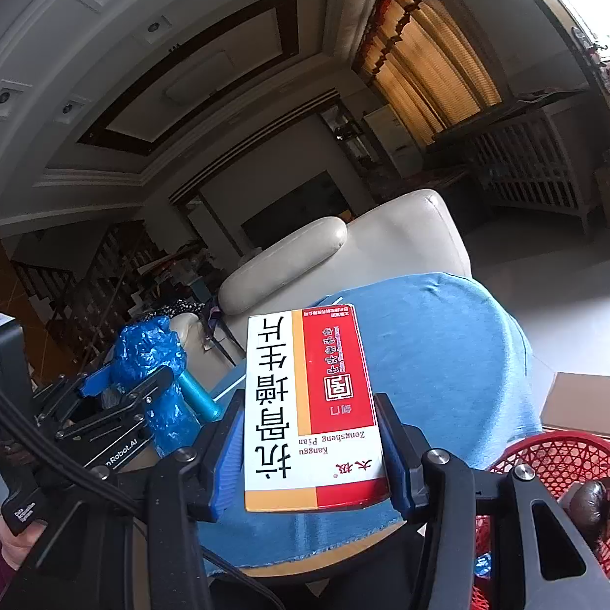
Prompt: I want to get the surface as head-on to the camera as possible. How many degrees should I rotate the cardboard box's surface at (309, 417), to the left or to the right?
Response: turn it 7 deg right

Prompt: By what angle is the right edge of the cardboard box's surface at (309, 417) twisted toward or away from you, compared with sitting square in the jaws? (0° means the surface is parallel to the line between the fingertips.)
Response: 7 deg toward

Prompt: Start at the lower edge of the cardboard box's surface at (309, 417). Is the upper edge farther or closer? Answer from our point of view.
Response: farther

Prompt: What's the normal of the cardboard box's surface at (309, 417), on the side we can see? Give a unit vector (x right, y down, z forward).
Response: (-0.12, -0.65, -0.75)

